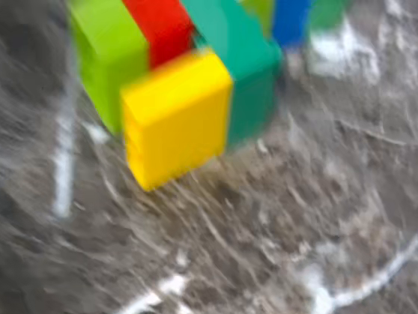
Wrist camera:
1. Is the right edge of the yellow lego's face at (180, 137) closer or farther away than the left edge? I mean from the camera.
Farther away
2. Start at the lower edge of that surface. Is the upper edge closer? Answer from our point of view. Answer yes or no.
Yes
